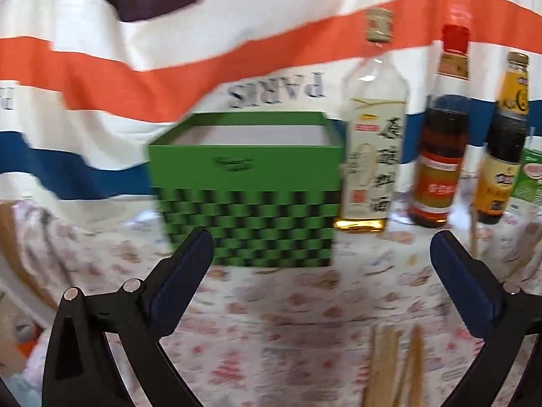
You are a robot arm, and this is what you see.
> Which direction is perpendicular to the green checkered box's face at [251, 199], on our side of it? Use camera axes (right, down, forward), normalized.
[-0.07, 0.53, -0.84]
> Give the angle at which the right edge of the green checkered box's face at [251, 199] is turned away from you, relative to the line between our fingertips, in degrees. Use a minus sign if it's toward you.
5
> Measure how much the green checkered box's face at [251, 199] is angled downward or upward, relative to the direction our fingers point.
Downward by 6°
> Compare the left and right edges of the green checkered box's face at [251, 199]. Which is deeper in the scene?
The left edge
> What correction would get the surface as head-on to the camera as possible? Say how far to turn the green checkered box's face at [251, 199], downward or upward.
Turn it upward by 32°
